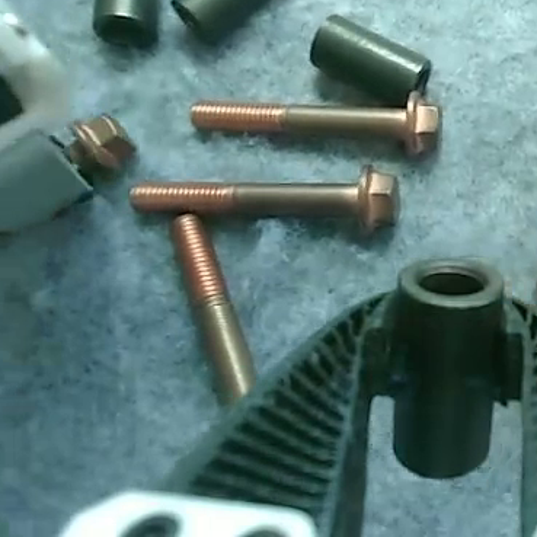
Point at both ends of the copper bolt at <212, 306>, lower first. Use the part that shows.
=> <243, 397> and <180, 215>
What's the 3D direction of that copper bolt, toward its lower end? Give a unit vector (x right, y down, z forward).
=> (0.34, 0.86, -0.39)
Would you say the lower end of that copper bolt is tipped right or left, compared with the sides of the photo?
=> right
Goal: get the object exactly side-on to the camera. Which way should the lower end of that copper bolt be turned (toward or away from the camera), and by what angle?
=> turn it 22 deg away from the camera
